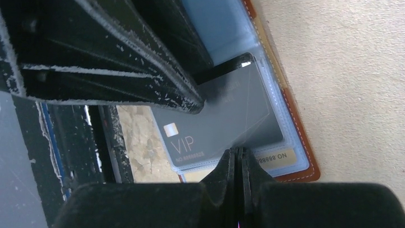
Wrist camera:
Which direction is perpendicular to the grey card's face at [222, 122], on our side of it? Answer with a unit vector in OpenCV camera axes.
(-0.46, 0.21, -0.86)

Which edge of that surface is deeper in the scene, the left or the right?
left

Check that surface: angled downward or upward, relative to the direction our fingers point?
up

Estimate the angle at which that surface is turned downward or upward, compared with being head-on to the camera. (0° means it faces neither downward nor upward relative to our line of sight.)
down by 15°

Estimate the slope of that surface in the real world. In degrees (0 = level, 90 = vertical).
5°

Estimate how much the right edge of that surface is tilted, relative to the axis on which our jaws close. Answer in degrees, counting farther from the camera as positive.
-19

